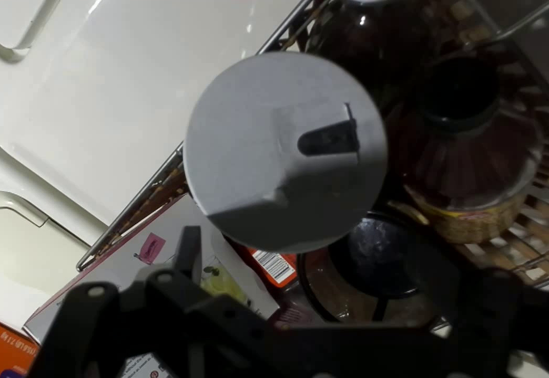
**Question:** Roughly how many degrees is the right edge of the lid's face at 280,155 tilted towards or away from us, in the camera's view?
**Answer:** Away by 4 deg.

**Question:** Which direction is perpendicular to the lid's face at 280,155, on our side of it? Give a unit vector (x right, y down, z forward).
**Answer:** (0.06, 0.05, -1.00)

